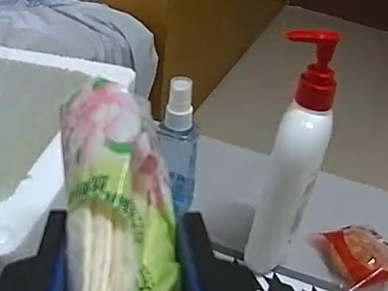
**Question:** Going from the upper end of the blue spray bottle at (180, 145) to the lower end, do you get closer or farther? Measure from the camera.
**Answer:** farther

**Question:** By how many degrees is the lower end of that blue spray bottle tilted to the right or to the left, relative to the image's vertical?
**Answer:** right by 2°

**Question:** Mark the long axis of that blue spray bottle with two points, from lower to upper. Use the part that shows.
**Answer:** (182, 215) and (177, 75)

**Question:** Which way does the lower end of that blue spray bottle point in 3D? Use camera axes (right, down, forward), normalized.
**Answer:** [0.02, 0.85, 0.53]

